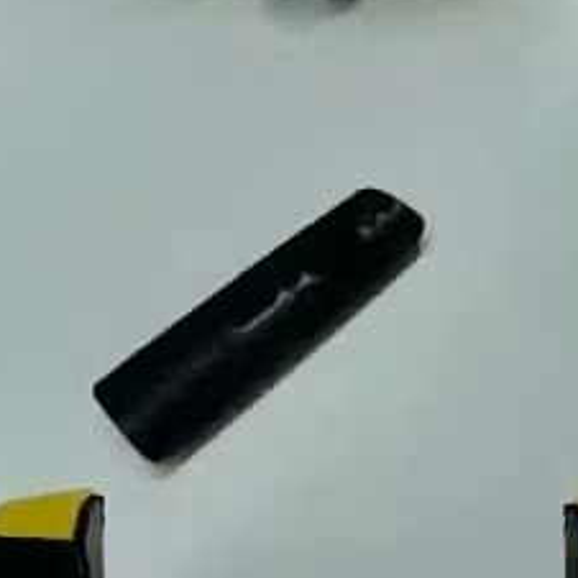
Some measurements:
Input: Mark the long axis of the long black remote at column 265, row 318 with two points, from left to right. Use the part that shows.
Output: column 118, row 429 and column 412, row 205
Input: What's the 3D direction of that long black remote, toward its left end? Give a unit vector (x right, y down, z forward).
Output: [-0.74, 0.55, -0.39]
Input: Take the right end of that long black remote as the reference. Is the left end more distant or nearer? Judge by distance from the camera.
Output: Nearer.
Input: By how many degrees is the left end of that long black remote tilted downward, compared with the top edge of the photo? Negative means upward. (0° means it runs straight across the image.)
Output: 37
